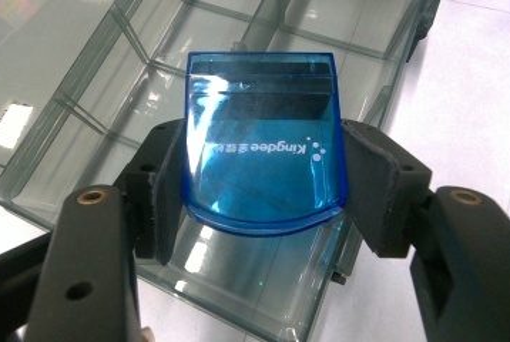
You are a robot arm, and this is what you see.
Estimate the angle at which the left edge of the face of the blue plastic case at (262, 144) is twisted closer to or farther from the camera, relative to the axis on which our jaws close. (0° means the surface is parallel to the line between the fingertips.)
2° farther
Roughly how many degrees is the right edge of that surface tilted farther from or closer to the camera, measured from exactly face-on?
2° farther
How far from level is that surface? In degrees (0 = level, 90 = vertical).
6°
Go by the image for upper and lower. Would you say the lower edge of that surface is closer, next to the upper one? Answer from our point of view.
yes
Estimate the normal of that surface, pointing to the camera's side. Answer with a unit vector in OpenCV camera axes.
[0.02, -0.20, -0.98]
